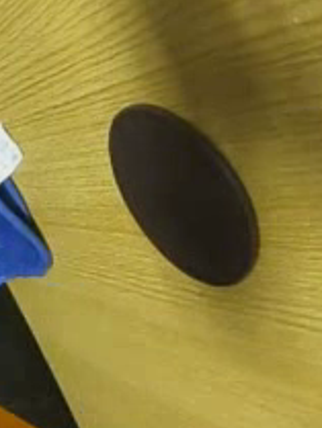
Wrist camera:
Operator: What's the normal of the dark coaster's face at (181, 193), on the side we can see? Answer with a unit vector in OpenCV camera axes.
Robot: [-0.73, 0.51, -0.46]
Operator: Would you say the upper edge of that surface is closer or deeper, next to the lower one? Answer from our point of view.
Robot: Closer
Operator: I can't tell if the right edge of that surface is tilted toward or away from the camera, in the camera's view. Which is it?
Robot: Toward the camera
